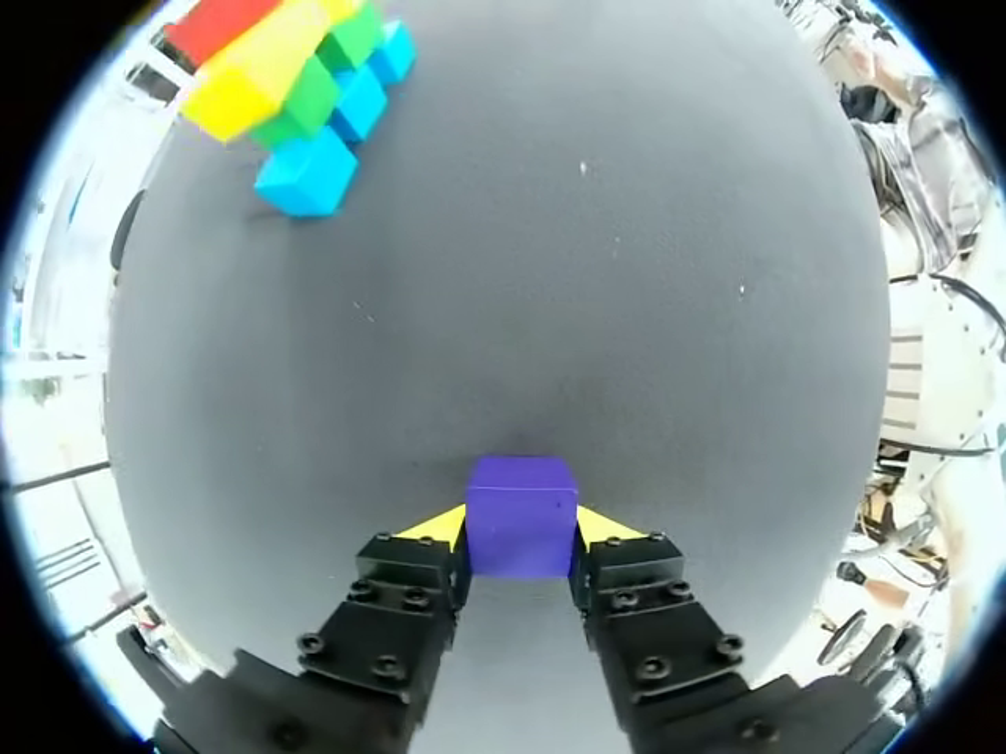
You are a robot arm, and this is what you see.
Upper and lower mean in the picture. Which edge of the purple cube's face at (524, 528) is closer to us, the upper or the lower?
The upper edge
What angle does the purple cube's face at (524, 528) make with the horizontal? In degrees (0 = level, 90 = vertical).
5°
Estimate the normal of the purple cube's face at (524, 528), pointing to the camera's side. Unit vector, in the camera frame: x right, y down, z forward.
x=-0.08, y=0.11, z=-0.99
